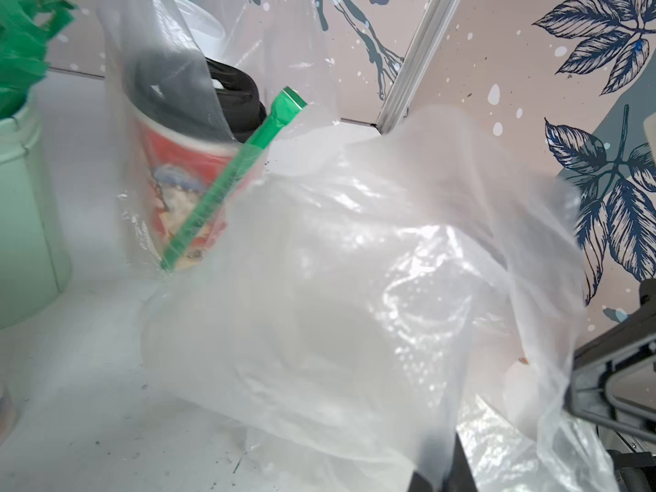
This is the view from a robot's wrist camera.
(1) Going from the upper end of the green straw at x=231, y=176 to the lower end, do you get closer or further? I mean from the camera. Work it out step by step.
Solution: Ends: lower x=160, y=268; upper x=296, y=92
Axis, upper to lower (right, down, forward): x=-0.59, y=0.49, z=0.64
Result: Further
